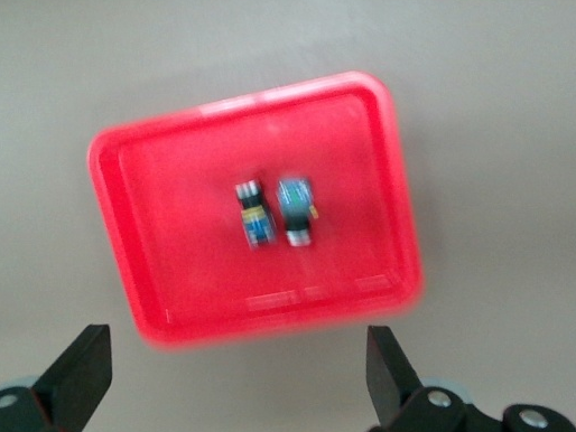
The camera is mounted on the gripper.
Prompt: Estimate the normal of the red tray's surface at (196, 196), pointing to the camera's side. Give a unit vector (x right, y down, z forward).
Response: (-0.03, 0.29, -0.96)

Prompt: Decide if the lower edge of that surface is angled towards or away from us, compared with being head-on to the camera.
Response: away from us

